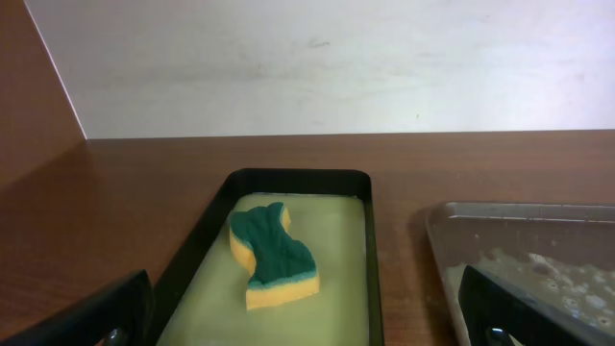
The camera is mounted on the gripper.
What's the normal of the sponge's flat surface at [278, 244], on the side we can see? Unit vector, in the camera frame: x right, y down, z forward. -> x=-0.04, y=-0.85, z=-0.53
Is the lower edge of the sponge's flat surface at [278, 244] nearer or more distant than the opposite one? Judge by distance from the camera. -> Nearer
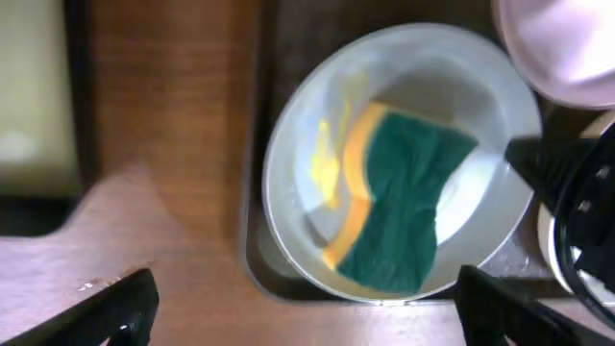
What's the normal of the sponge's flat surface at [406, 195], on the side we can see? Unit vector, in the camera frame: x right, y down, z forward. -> x=0.11, y=0.29, z=-0.95
